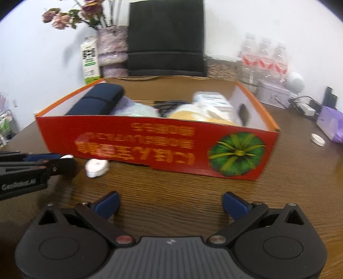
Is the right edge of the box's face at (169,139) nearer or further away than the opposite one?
Nearer.
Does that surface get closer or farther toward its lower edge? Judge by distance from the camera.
Farther.
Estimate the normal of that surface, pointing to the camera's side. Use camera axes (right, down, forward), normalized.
[-0.18, 0.57, -0.81]
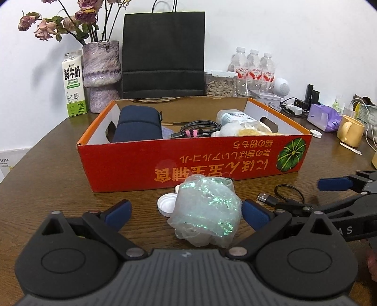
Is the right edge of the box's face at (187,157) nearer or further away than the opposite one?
Further away.
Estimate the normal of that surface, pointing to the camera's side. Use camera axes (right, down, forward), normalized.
[0.18, 0.53, -0.83]
